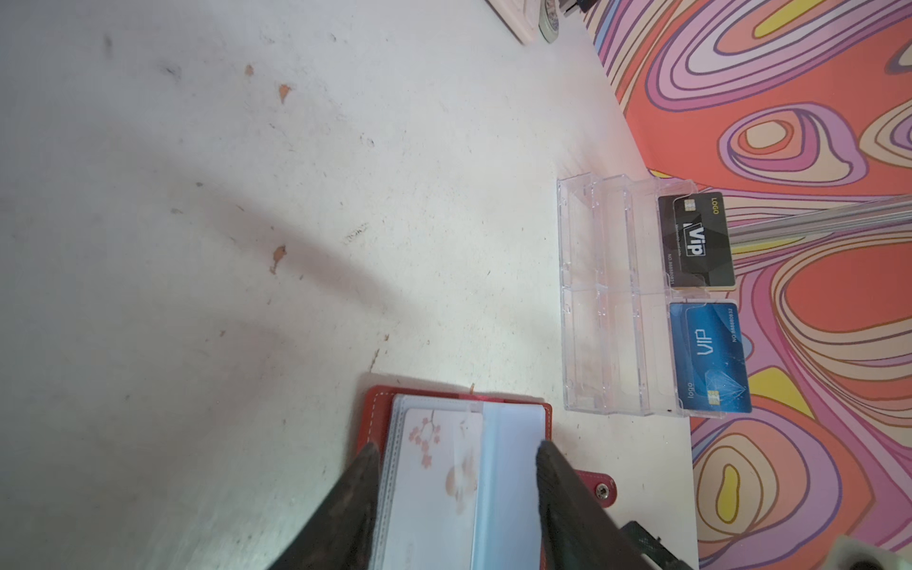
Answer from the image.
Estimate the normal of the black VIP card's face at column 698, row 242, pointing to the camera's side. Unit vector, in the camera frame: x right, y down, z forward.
x=-0.30, y=-0.19, z=-0.93
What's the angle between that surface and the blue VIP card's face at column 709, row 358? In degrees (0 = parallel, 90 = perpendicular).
2°
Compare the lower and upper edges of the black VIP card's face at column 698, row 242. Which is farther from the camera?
Upper
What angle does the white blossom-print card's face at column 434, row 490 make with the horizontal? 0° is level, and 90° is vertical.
1°
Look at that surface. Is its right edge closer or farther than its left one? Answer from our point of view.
Farther
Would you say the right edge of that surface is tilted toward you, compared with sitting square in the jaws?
No
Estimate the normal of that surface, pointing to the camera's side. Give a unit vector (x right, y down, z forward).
x=0.71, y=-0.11, z=-0.69
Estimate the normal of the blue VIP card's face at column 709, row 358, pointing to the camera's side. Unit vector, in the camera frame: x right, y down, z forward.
x=-0.31, y=-0.22, z=-0.92
